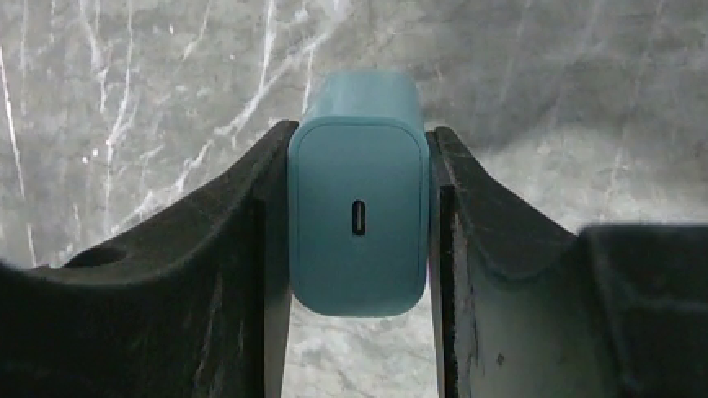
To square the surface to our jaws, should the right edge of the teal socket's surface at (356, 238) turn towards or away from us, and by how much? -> 0°
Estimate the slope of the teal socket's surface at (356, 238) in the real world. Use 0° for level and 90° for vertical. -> 35°
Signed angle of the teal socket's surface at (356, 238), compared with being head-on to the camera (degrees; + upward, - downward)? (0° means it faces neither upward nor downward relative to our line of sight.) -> -26
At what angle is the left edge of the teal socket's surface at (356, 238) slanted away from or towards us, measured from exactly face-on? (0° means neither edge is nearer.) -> 3° away
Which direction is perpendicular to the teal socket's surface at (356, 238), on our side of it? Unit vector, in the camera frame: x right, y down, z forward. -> (-0.05, 0.39, -0.92)
